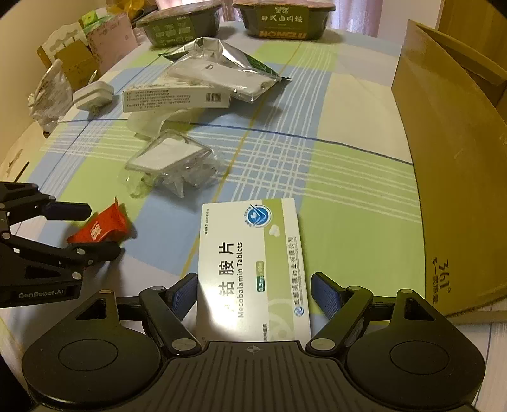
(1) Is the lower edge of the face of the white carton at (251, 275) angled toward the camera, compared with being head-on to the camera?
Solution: Yes
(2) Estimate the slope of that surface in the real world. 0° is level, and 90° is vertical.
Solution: 2°
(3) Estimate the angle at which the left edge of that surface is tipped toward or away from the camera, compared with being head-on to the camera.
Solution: Away by 5°
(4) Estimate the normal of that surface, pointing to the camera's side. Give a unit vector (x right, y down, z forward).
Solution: (-0.08, -0.54, -0.84)
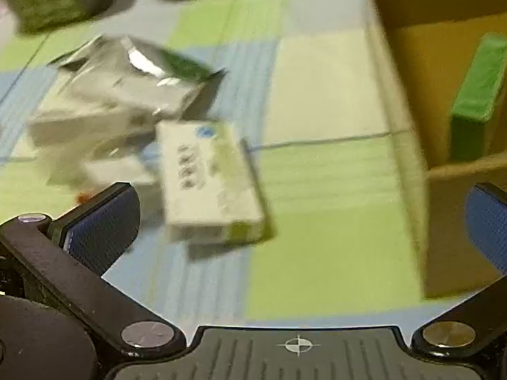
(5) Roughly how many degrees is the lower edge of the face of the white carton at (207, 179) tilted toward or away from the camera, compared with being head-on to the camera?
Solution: Toward by 46°
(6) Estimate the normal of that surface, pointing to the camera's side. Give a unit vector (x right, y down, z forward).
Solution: (0.15, -0.71, -0.69)
